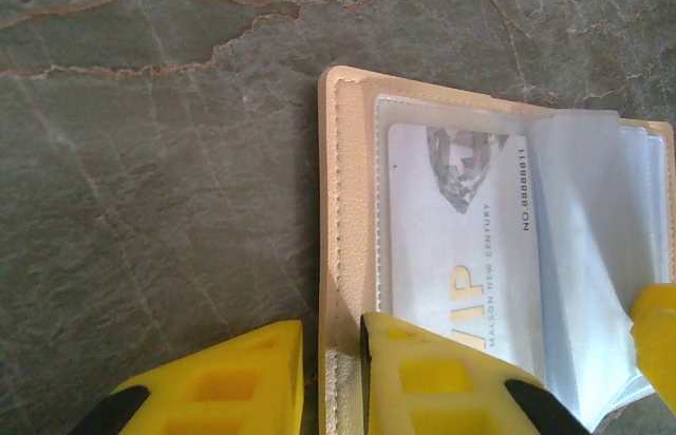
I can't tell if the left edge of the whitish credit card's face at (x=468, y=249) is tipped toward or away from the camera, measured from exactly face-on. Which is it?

toward

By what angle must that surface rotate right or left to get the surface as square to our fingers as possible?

turn it 32 degrees left

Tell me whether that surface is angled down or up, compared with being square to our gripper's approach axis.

up

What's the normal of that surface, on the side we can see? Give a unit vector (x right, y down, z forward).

[0.47, 0.00, -0.88]

